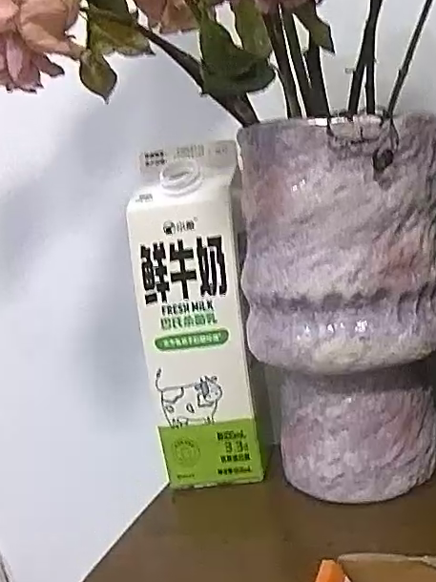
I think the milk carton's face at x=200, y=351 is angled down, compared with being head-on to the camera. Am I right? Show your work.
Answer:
Normal (right, down, forward): (-0.21, 0.20, -0.96)
Result: Yes.
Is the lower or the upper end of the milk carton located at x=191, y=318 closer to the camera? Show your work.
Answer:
Ends: lower x=215, y=490; upper x=181, y=146
Axis, upper to lower (right, down, forward): (0.10, 0.98, 0.17)
Result: Upper.
